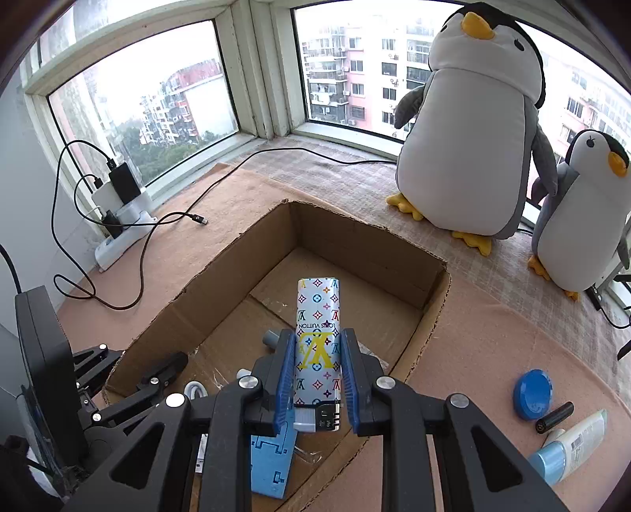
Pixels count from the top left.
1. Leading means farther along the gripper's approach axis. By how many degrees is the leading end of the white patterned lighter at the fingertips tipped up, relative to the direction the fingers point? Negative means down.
46
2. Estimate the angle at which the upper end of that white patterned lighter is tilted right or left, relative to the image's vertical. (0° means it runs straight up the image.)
Right by 1 degree
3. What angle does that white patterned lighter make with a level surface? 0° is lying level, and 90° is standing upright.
7 degrees
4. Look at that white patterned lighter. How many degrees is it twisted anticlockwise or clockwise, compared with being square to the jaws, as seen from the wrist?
Clockwise by 2 degrees
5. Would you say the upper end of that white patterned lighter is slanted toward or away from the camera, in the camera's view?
Away from the camera
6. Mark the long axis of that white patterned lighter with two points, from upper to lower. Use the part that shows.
<318, 277> and <315, 431>
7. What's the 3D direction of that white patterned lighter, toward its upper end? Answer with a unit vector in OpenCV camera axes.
[0.02, -0.84, 0.55]
